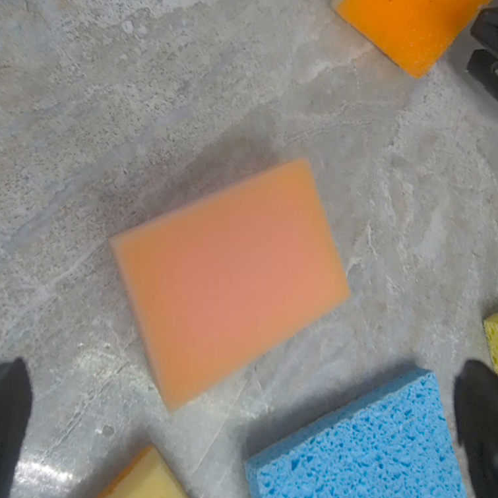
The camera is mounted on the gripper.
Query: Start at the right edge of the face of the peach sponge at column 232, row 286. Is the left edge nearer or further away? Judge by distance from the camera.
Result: Nearer.
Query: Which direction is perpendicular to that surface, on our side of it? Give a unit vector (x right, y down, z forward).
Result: (0.39, 0.06, -0.92)
